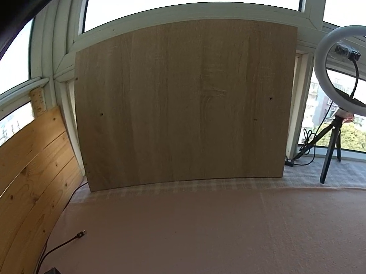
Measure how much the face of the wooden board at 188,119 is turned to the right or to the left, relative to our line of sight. 7° to the left
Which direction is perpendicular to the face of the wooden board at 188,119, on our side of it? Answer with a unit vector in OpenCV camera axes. [-0.14, 0.18, -0.97]
